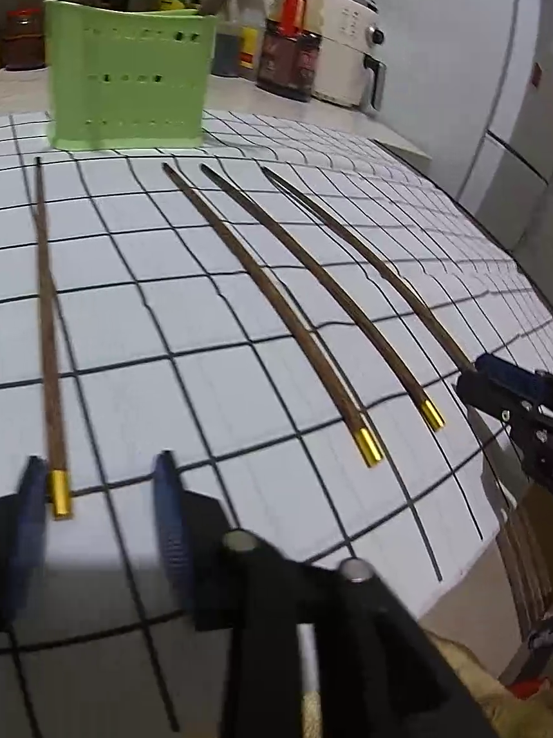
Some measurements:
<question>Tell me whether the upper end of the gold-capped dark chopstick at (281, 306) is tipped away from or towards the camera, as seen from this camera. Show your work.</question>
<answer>Ends: upper (163, 164); lower (377, 463)
Axis, lower to upper (right, down, forward): [-0.47, -0.77, 0.42]
Result: Away.</answer>
